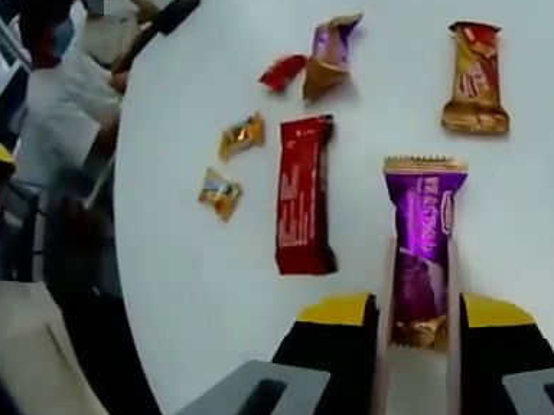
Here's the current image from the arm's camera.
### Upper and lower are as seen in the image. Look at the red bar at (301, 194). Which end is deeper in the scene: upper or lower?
The upper end

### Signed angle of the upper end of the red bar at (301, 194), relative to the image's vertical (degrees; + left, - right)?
-1

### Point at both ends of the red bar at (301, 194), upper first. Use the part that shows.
(306, 113) and (302, 275)

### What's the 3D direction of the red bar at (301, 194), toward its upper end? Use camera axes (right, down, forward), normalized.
(0.06, -0.94, 0.33)

